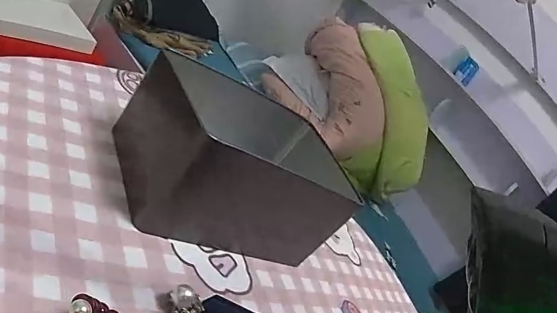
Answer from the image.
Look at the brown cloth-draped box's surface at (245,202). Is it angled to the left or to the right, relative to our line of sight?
to the right

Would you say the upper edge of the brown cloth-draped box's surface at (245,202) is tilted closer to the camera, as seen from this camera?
yes

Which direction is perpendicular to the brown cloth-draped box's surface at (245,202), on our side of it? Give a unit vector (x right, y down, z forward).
x=0.39, y=0.65, z=-0.65

